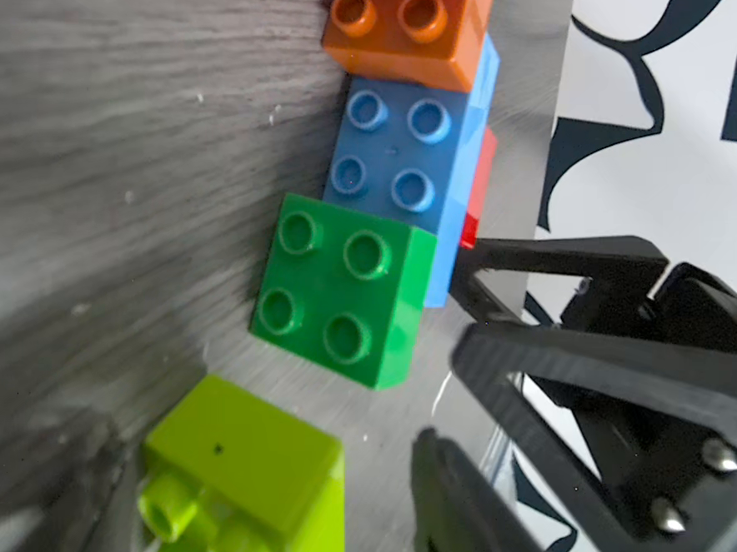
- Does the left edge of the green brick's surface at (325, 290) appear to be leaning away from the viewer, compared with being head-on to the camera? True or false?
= true
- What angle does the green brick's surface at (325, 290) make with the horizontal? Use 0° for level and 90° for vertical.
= 90°
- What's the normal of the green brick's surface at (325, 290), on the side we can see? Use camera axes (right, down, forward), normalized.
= (-0.36, 0.04, -0.93)
